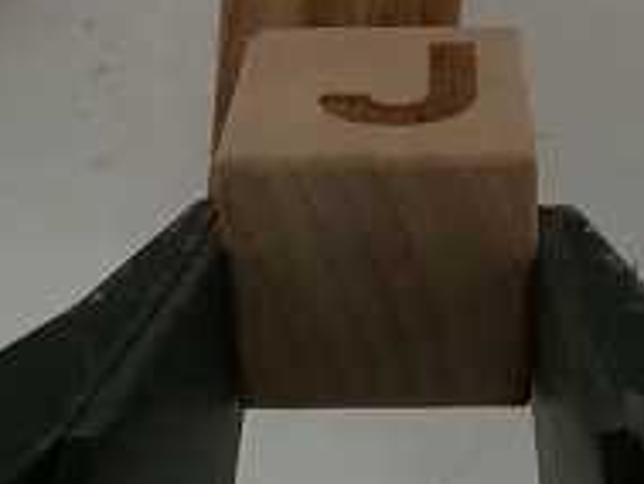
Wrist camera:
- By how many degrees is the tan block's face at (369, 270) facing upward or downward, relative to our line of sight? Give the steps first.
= Normal (right, down, forward): (-0.09, 0.52, -0.85)
Result: 33° down
